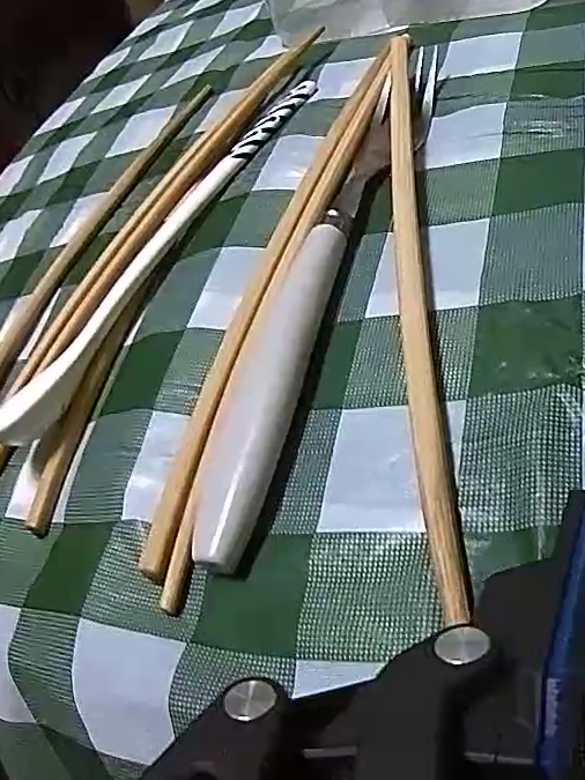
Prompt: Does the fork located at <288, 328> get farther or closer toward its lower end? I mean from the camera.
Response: closer

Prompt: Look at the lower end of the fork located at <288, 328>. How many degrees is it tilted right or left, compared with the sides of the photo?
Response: 24° left

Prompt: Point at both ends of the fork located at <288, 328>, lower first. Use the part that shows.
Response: <201, 565> and <404, 101>

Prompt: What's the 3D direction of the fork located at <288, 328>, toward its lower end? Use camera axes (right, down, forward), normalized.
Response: [-0.32, 0.78, -0.54]

